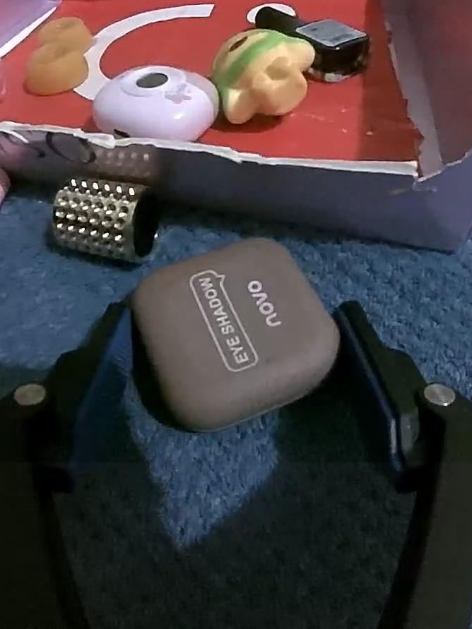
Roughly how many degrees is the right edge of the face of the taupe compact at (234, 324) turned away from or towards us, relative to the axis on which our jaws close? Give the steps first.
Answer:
Normal (right, down, forward): x=-0.03, y=-0.43, z=-0.90
Line between the fingertips: x=1.00, y=0.00, z=0.01
Result: towards by 2 degrees
